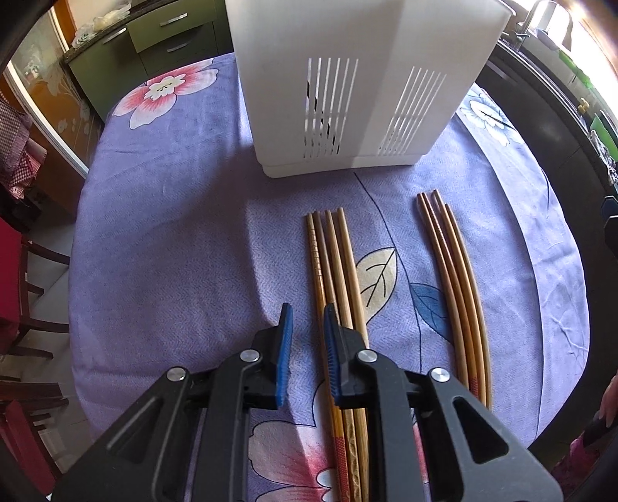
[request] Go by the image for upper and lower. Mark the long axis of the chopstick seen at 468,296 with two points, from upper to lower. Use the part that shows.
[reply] 434,190 and 481,407
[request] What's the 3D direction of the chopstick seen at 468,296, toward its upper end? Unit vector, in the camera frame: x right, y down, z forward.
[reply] [-0.14, -0.93, 0.35]
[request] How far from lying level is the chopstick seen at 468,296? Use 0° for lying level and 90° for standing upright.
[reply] 2°.
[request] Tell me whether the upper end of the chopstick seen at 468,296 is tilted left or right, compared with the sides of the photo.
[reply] Left.
